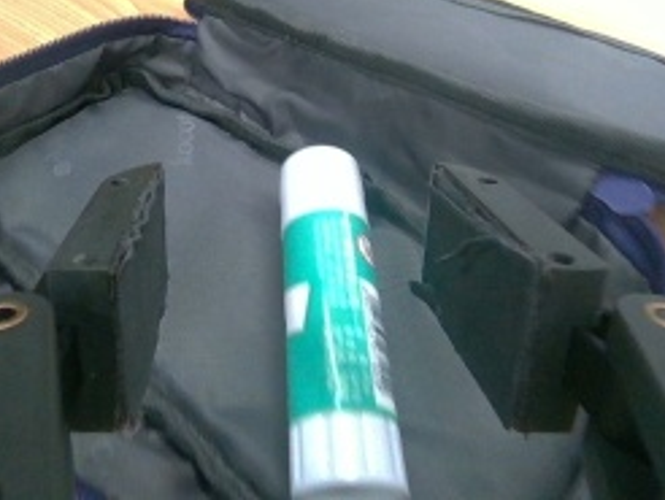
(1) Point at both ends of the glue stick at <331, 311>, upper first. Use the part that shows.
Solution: <322, 146> and <341, 499>
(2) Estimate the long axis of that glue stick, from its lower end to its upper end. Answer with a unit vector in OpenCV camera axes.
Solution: [-0.04, -0.82, 0.58]
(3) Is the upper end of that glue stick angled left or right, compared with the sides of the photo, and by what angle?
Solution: 3° left
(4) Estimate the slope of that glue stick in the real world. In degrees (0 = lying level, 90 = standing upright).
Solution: 2°
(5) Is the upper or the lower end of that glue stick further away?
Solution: upper
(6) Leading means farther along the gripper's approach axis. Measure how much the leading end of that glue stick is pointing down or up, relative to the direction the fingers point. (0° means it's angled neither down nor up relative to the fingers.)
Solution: 30° up
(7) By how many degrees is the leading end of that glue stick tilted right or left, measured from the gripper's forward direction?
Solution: 3° right
